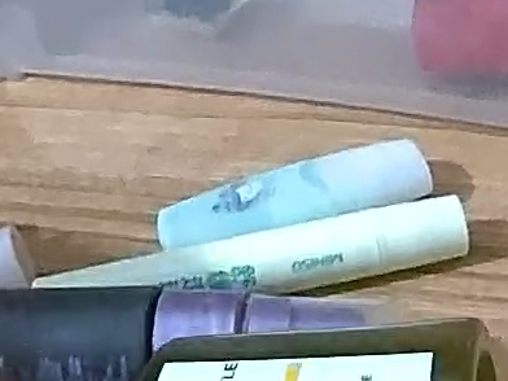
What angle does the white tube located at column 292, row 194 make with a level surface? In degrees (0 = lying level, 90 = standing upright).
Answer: 0°
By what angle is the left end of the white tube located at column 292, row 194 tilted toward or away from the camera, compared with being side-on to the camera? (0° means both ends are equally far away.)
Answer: 5° toward
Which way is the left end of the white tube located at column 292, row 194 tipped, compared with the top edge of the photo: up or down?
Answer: Down
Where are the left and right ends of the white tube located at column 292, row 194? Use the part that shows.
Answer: column 156, row 229 and column 427, row 161
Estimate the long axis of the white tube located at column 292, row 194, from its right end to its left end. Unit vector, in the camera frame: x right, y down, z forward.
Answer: [-0.97, 0.25, -0.03]
